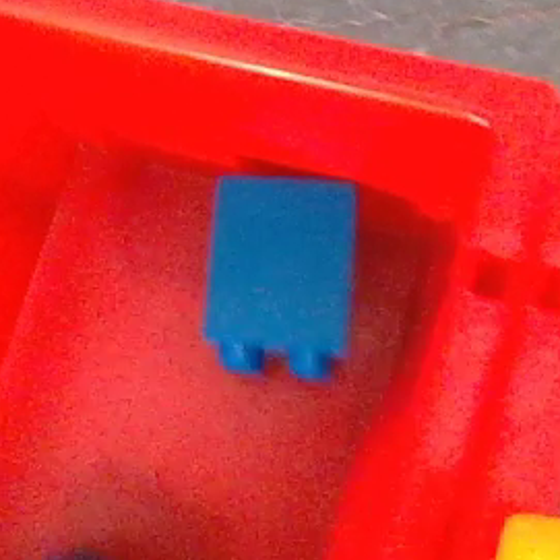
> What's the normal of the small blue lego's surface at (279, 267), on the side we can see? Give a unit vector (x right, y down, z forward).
x=-0.10, y=-0.19, z=-0.98
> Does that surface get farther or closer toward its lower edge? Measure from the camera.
closer
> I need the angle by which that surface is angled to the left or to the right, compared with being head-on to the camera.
to the left by 6 deg
